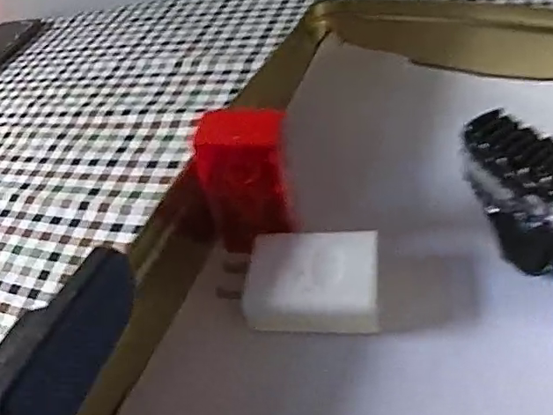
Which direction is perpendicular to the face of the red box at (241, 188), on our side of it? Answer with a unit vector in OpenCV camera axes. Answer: [-0.11, 0.71, -0.70]
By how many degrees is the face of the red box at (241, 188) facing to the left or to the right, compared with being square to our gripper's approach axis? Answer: 0 degrees
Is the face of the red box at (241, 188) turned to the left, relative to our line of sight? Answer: yes
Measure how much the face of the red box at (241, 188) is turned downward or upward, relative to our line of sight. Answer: down by 44 degrees
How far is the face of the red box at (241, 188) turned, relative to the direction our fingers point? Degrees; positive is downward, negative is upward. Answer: 18
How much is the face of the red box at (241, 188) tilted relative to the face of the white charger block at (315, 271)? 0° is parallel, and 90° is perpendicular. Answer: 86 degrees
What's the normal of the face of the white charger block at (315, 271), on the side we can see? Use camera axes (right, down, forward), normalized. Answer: [-0.21, -0.65, -0.73]
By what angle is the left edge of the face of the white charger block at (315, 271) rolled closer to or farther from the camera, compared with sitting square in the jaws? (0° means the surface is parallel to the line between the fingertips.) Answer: farther by 7 degrees
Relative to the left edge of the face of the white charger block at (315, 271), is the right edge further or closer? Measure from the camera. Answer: closer
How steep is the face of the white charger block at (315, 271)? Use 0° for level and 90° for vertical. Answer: 4 degrees
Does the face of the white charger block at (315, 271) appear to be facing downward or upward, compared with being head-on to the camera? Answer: up
